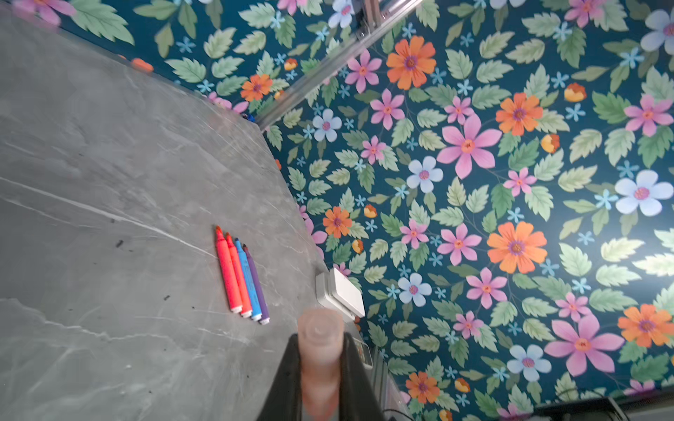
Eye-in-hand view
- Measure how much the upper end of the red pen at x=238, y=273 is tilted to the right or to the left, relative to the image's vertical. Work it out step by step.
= Ends: upper x=228, y=232; lower x=249, y=316
Result: left by 14 deg
